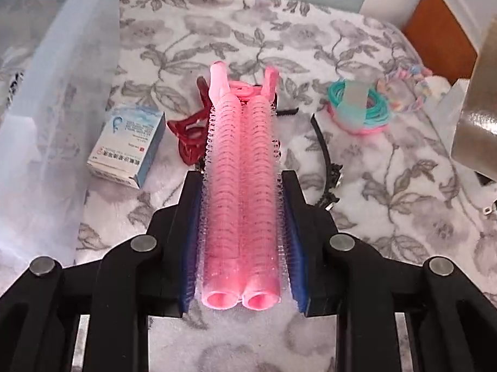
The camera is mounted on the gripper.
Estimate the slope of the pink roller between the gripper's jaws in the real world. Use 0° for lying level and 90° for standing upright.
5 degrees

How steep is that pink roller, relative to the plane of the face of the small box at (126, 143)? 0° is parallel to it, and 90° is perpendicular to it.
4 degrees

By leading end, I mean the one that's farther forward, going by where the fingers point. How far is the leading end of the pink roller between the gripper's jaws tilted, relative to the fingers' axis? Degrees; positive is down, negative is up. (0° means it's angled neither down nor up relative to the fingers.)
-27

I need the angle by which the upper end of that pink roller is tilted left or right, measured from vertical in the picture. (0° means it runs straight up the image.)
Right by 2 degrees

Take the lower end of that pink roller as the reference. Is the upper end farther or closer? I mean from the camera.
Farther

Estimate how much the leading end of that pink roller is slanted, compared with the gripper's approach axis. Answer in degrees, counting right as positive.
1

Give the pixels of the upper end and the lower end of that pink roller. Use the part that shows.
(229, 62) and (221, 309)

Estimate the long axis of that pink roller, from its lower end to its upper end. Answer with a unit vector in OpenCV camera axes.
x=-0.02, y=-0.84, z=0.54

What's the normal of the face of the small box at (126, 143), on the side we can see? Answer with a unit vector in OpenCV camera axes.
x=0.14, y=-0.47, z=-0.87

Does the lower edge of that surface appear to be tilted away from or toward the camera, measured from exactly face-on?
Toward the camera

